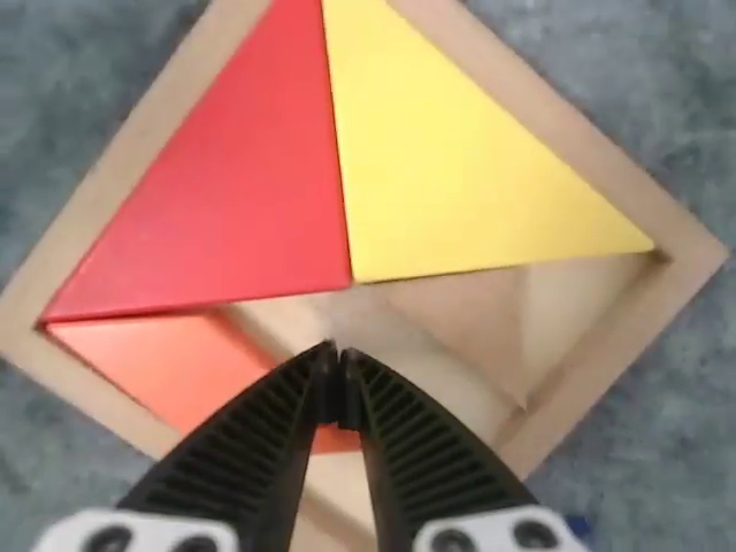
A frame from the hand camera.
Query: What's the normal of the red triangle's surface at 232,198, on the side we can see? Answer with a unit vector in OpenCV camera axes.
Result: x=0.02, y=0.17, z=-0.98
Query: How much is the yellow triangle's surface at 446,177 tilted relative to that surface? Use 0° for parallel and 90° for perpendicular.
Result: 2°.
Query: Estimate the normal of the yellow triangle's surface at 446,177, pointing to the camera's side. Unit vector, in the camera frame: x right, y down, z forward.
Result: x=0.04, y=0.20, z=-0.98
